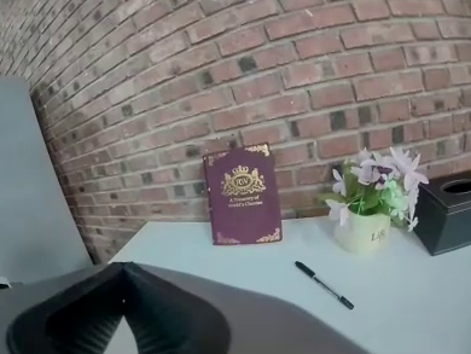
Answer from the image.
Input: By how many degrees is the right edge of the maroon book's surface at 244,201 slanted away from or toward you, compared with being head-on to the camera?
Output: 0°
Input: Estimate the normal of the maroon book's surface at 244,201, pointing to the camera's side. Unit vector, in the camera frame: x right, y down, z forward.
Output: [-0.05, -0.09, -0.99]
